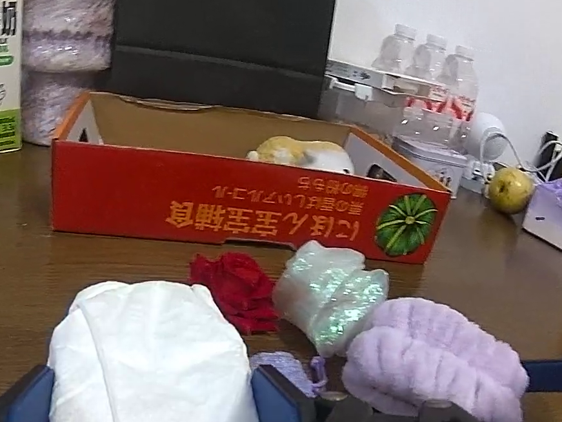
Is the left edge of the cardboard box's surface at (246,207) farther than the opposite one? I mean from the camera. No
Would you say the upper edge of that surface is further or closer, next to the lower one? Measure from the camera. Closer
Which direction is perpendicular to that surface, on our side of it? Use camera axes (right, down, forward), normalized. x=0.25, y=0.44, z=-0.87
